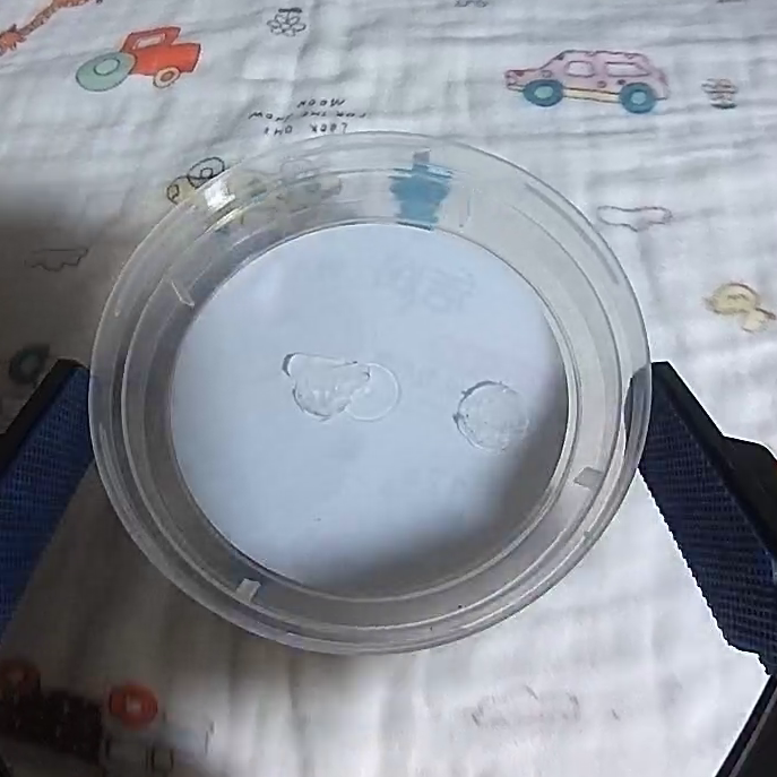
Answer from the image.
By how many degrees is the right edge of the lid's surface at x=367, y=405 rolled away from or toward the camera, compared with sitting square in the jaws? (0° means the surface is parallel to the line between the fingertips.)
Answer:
toward the camera by 2 degrees
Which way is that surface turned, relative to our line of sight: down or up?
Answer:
up
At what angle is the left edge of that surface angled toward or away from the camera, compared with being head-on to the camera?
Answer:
away from the camera by 2 degrees
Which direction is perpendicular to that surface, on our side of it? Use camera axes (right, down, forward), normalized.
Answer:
[-0.01, -0.18, -0.98]
